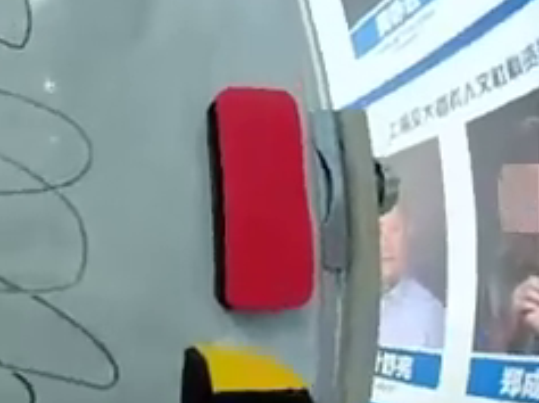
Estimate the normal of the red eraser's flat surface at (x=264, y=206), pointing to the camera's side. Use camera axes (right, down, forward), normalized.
x=0.45, y=-0.14, z=-0.88

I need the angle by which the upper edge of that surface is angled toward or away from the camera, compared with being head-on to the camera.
Away by 9 degrees.

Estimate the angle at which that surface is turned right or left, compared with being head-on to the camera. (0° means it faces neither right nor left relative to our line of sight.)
Right by 27 degrees.

